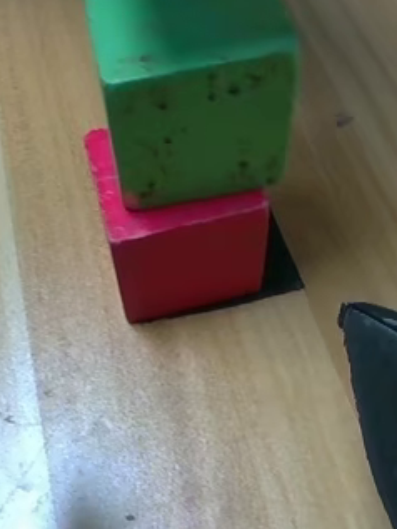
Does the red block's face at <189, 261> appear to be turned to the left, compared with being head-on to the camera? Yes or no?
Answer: no
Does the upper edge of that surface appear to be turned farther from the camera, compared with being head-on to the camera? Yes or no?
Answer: no
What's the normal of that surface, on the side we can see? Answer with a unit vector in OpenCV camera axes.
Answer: [0.27, 0.76, -0.59]
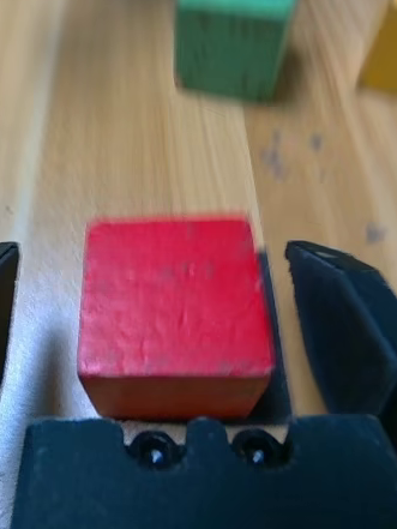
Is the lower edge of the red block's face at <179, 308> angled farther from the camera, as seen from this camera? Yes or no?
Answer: no
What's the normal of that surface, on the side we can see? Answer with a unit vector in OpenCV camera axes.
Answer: [0.07, -0.50, -0.86]
